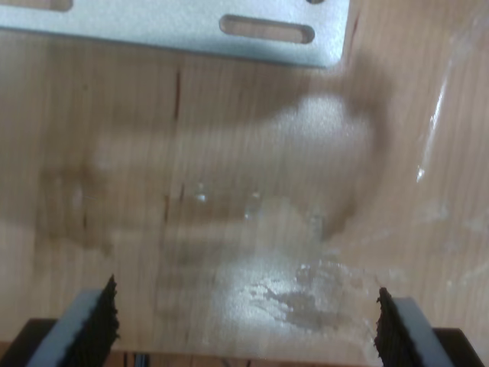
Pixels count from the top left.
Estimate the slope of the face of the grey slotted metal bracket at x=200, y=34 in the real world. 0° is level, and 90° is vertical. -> 2°
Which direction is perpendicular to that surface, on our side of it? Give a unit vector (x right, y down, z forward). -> [0.07, 0.27, -0.96]
